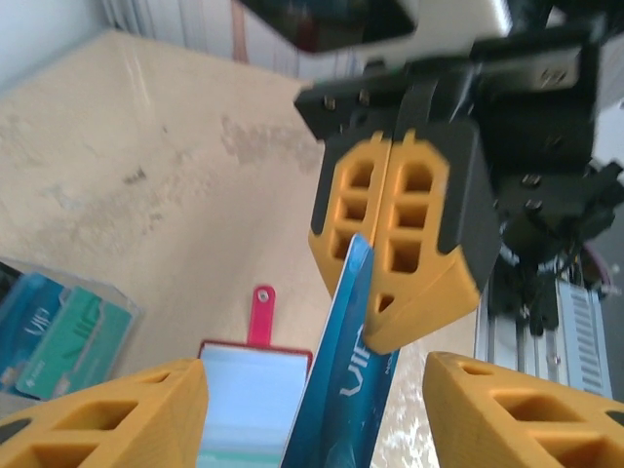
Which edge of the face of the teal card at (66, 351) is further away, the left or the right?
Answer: the right edge
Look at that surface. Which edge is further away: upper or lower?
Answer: the upper edge
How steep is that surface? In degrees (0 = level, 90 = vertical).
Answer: 41 degrees
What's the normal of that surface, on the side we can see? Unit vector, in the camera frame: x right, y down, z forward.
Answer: x=0.72, y=-0.37, z=-0.58
